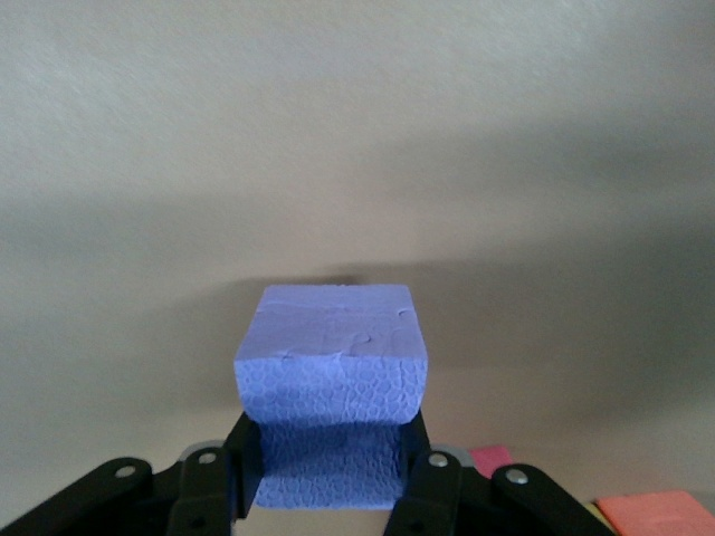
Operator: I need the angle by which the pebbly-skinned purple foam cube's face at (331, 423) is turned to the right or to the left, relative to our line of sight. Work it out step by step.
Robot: Normal (right, down, forward): [0.01, 0.28, -0.96]
Result: 3° left
